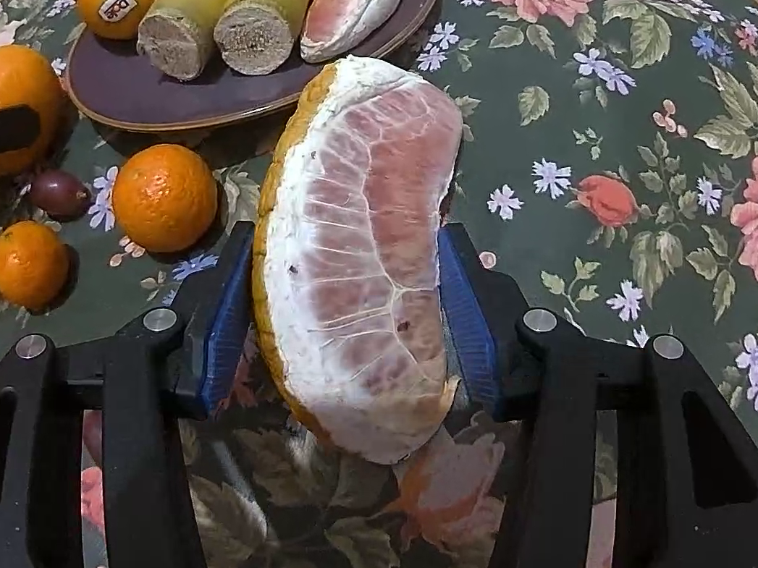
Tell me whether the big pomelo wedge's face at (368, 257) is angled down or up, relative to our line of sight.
up
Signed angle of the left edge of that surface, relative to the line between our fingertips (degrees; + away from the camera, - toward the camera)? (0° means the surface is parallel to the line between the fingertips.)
-19
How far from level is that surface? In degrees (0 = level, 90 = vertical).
29 deg
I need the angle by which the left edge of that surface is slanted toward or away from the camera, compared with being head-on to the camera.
toward the camera by 23 deg
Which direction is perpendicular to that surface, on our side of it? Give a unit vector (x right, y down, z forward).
[0.40, -0.22, -0.89]
